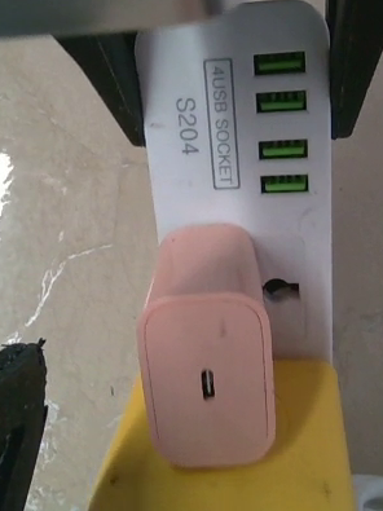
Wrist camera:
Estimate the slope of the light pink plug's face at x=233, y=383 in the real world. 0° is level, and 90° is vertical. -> 38 degrees
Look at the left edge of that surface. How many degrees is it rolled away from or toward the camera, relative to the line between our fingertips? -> 0 degrees
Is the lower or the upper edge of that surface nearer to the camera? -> the upper edge
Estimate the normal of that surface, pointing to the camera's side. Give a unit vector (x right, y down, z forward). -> x=-0.05, y=0.38, z=-0.92
